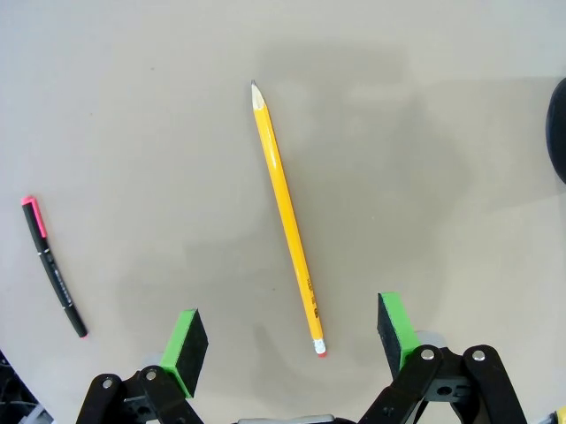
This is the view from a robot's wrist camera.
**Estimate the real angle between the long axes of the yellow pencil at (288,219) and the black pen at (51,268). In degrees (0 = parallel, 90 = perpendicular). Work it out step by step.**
Ends: lower (322,356); upper (253,81)
Axis, upper to lower (right, down, forward): (0.24, 0.94, 0.25)
Other ends: upper (26,197); lower (84,337)
Other axis, lower to upper: (-0.21, -0.94, -0.26)
Result: 2 deg

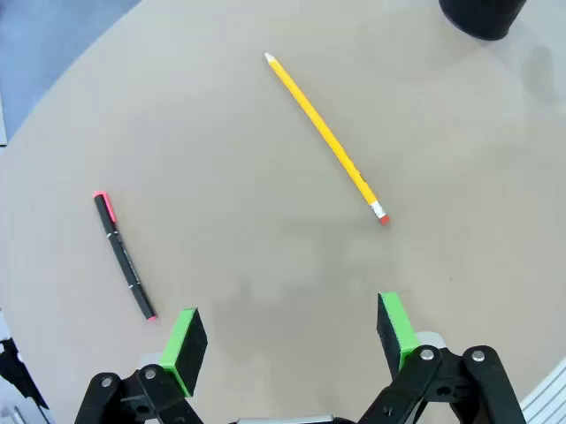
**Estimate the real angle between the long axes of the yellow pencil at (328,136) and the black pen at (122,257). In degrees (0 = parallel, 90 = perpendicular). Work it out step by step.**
Ends: lower (386,223); upper (265,52)
Axis, upper to lower (right, down, forward): (0.51, 0.84, -0.19)
Other ends: upper (97,191); lower (152,321)
Other axis, lower to upper: (-0.49, -0.85, 0.19)
Result: 1 deg

